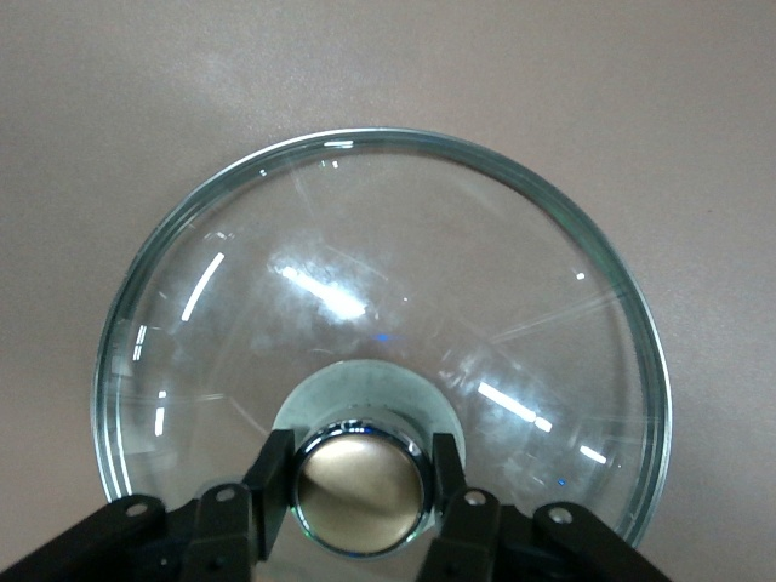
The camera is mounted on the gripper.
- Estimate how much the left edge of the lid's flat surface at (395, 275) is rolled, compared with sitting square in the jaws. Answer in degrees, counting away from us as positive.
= 2
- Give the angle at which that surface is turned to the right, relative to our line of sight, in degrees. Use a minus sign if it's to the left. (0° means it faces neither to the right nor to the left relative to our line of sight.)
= -1
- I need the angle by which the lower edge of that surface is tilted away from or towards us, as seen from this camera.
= 3 deg away
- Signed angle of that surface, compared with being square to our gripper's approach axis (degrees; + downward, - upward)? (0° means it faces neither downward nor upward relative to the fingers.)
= 0
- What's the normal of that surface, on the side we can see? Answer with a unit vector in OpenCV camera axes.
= [-0.04, 0.09, -1.00]
